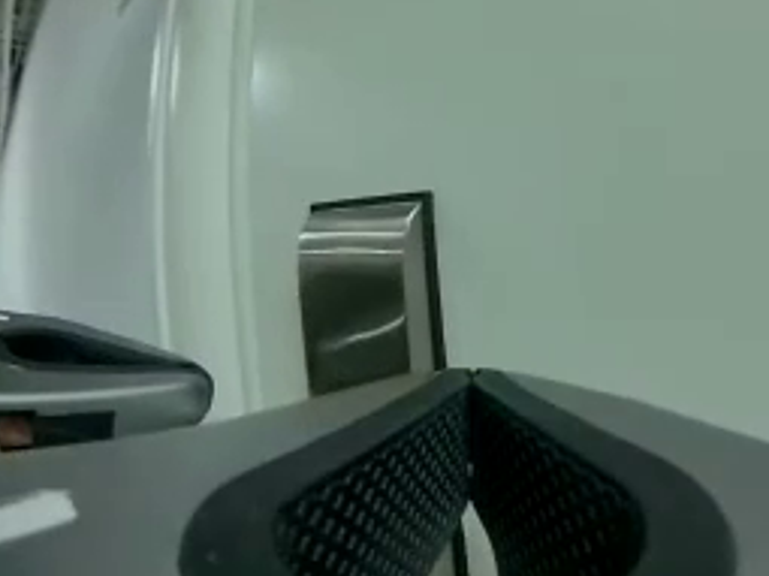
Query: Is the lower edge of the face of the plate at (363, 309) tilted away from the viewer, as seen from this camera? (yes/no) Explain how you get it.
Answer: Normal (right, down, forward): (-0.72, 0.10, -0.68)
Result: Yes
